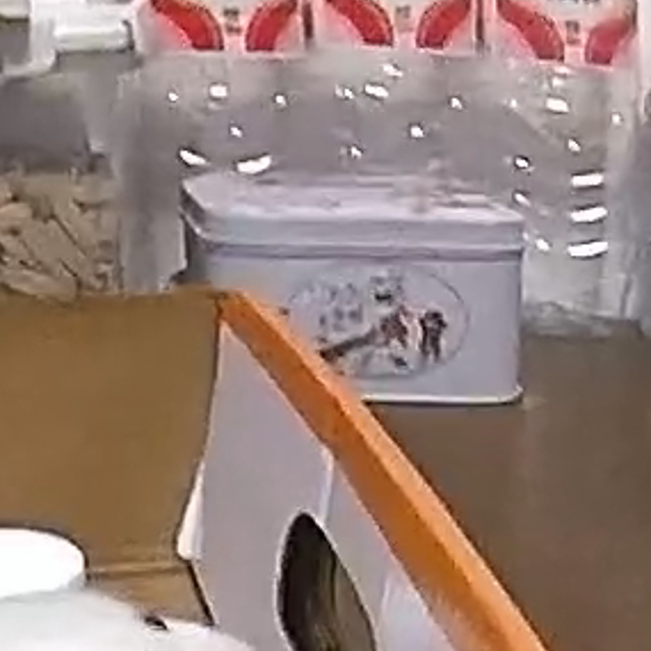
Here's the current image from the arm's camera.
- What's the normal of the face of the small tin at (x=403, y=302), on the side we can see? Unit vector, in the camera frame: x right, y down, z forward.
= x=0.27, y=0.17, z=-0.95
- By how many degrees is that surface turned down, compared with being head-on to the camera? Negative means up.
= 10
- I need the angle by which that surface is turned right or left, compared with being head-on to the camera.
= right by 18 degrees
